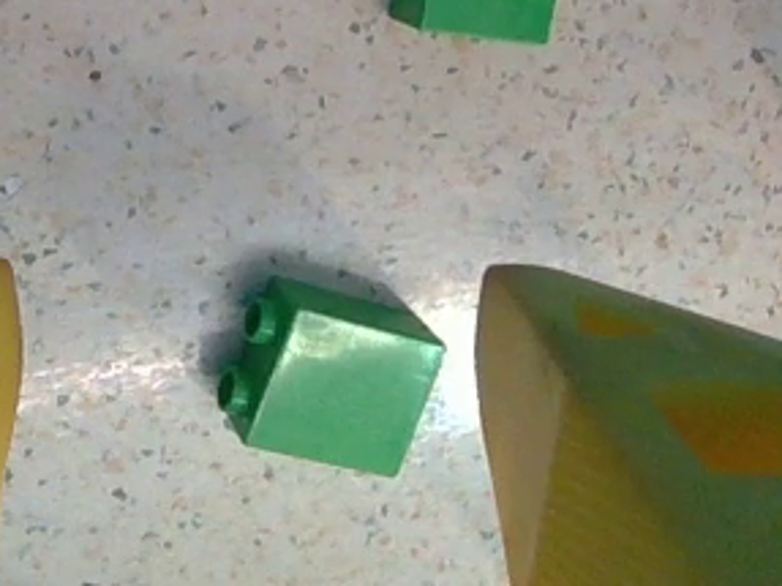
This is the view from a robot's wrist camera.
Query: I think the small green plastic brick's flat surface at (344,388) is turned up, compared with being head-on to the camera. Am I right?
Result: No.
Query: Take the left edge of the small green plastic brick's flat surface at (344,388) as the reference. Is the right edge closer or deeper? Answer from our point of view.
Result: Deeper.
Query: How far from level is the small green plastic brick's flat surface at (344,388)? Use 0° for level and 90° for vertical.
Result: 1°.
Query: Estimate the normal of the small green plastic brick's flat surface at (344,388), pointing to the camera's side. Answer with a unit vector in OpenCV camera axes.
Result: [0.40, 0.40, -0.82]
